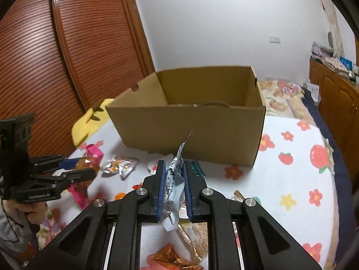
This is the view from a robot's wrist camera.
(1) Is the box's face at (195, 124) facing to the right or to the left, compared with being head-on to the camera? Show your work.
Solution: Normal (right, down, forward): (-0.35, 0.68, -0.65)
Result: to the left
